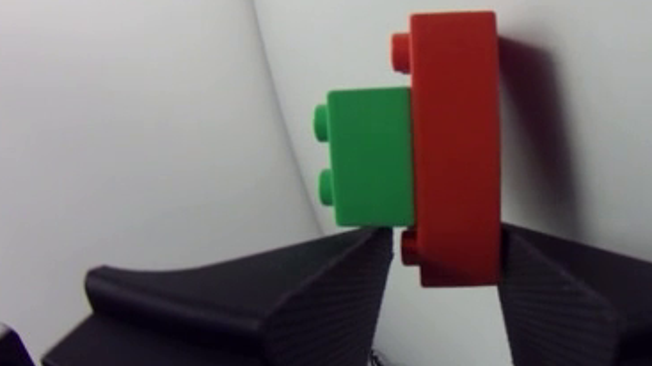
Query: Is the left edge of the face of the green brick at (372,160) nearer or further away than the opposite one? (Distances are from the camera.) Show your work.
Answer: Normal (right, down, forward): x=-0.28, y=0.26, z=-0.92
Result: further away
